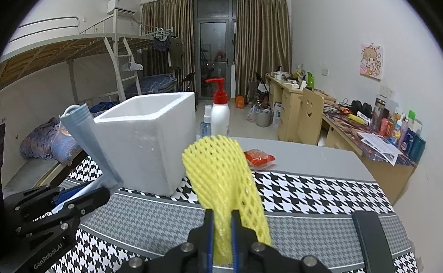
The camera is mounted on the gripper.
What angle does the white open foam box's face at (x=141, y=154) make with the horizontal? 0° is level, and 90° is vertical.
90°
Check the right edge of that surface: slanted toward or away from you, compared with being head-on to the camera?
Toward
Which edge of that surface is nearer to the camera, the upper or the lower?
Upper
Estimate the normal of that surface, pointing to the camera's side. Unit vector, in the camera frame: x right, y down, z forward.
x=-0.17, y=0.44, z=-0.88
